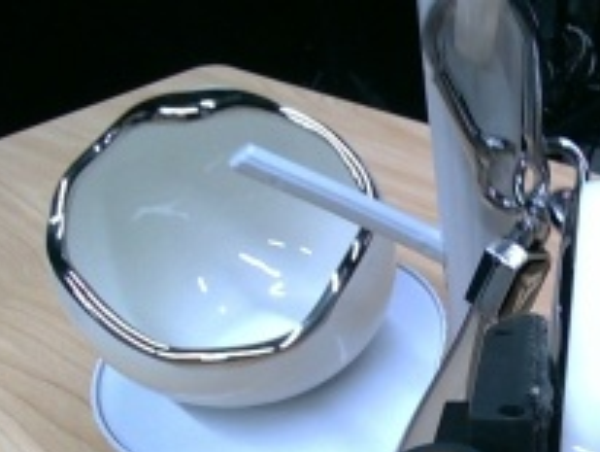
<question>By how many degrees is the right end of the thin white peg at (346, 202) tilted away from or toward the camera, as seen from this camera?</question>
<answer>7 deg away</answer>
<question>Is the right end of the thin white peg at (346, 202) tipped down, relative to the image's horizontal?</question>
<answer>yes</answer>
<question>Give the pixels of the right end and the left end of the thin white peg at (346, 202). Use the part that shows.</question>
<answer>(446, 248) and (234, 152)</answer>
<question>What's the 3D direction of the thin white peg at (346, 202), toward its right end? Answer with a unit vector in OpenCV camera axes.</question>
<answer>[0.92, 0.38, 0.08]</answer>
